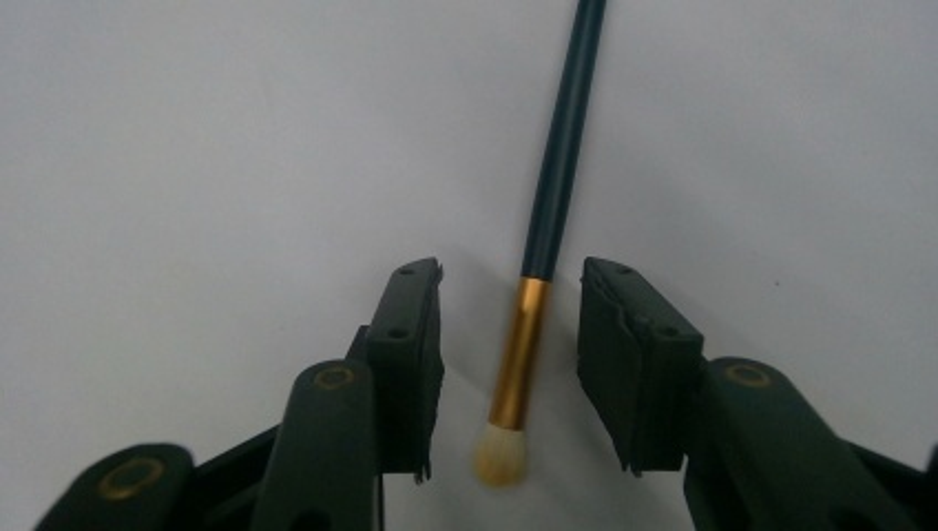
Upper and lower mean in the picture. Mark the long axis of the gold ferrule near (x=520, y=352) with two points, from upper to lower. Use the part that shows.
(x=534, y=279) and (x=506, y=427)

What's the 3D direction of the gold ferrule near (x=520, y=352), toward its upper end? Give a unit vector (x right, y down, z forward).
x=0.19, y=-0.98, z=0.00

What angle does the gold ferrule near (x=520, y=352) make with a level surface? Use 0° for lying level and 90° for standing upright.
3 degrees.

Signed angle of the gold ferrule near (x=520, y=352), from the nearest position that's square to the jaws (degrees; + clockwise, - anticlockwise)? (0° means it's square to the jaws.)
11

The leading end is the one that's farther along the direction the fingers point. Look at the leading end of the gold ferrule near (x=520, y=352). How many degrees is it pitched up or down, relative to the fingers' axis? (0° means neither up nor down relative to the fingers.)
Up by 72 degrees.

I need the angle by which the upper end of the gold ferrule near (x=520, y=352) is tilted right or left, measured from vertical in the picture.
Right by 11 degrees.

